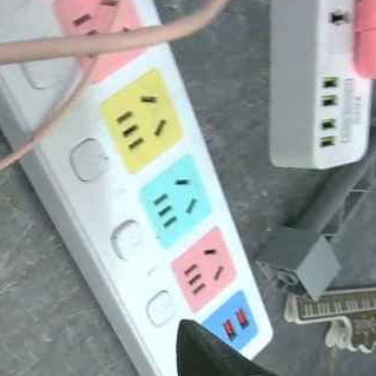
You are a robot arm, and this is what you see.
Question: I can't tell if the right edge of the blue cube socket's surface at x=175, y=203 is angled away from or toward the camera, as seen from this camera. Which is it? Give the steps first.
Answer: Normal (right, down, forward): (0.65, 0.11, -0.75)
Result: Away from the camera

